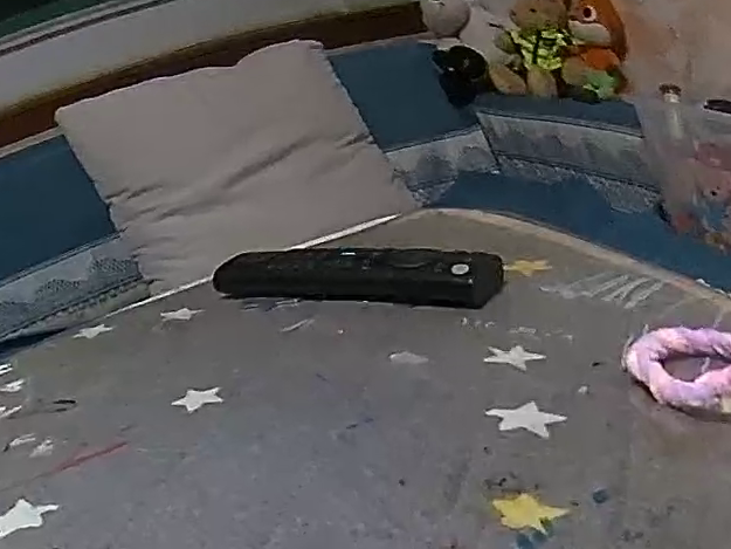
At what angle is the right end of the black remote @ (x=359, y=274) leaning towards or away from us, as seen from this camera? 34° towards.
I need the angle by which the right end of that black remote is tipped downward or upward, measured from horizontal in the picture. 1° down.
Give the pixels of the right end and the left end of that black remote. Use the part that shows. (x=504, y=282) and (x=213, y=276)
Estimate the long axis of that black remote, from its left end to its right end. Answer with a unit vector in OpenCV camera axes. (0.84, -0.03, -0.54)
